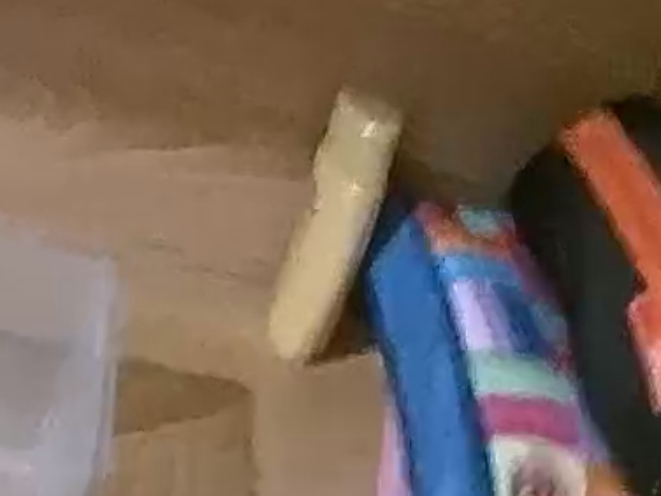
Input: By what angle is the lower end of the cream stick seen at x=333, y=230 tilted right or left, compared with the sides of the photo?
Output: left by 18 degrees
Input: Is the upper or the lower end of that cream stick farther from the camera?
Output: lower
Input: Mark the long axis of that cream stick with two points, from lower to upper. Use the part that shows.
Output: x=287, y=361 and x=372, y=98
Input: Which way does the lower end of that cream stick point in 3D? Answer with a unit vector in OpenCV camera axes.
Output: (-0.30, 0.83, 0.47)
